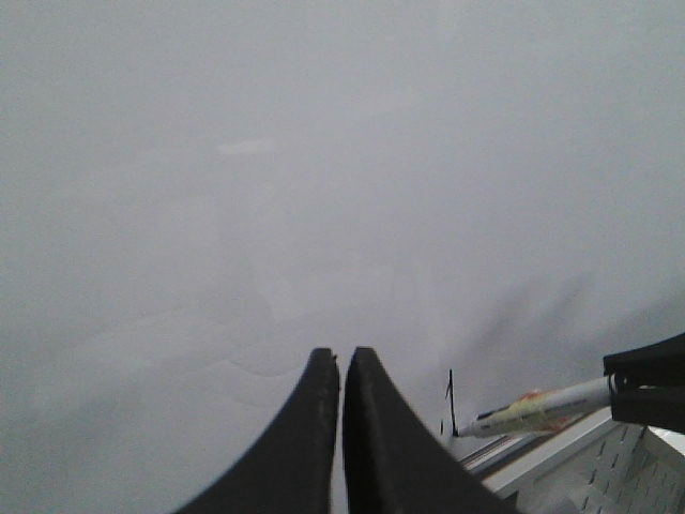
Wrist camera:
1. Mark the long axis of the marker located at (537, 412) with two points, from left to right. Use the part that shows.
(454, 436) and (625, 386)
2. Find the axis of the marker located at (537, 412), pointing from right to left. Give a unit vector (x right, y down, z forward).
[-0.50, 0.44, 0.74]
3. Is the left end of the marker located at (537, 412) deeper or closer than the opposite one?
Deeper.
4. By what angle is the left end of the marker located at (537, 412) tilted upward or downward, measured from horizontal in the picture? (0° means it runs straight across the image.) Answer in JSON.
{"direction": "down", "degrees": 16}
